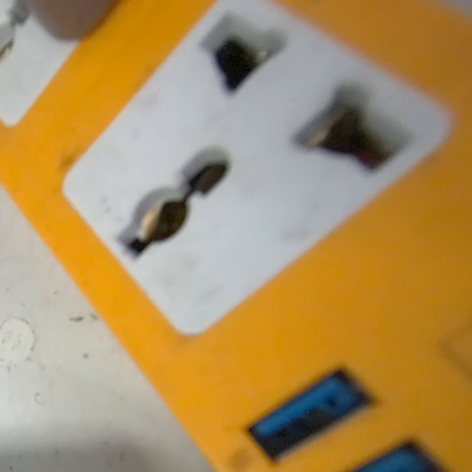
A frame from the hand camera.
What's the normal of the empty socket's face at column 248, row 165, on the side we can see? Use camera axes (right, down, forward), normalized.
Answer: x=-0.14, y=-0.30, z=-0.94
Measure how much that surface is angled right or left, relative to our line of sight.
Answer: 9 deg left
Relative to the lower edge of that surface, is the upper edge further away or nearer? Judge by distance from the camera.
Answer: Further away
